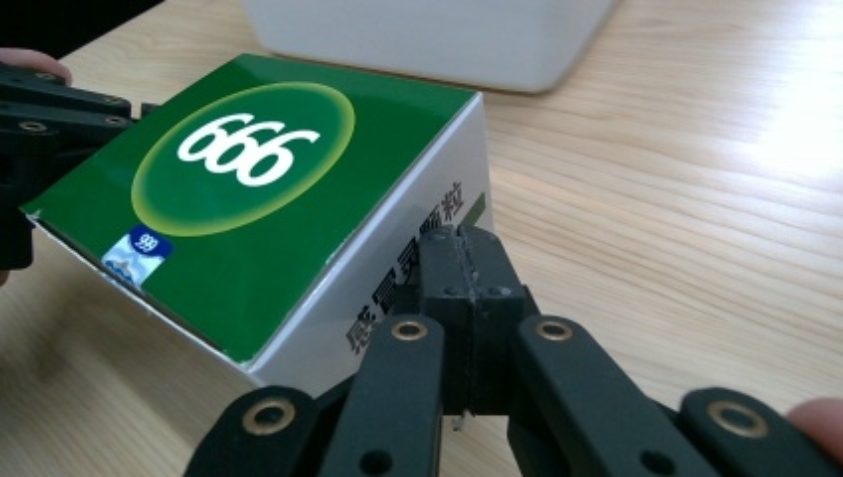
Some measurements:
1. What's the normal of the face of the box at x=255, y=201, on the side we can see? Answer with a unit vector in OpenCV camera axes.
[-0.12, -0.58, -0.80]
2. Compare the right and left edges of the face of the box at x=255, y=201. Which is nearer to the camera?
the right edge
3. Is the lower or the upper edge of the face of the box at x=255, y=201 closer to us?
the lower edge
